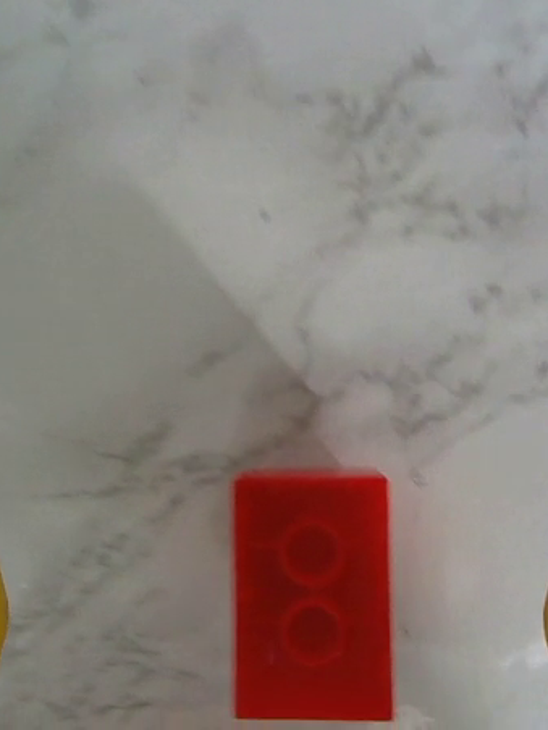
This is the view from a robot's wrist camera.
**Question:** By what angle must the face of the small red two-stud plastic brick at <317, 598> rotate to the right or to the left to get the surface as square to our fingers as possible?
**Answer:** turn it to the right by 4°

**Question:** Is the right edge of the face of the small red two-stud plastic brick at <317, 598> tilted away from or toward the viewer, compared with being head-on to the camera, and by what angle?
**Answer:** 0°

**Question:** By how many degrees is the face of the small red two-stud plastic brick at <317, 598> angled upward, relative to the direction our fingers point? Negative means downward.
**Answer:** 30

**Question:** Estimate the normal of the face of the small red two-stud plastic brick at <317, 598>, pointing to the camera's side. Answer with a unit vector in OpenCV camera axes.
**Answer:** x=-0.07, y=-0.06, z=-1.00

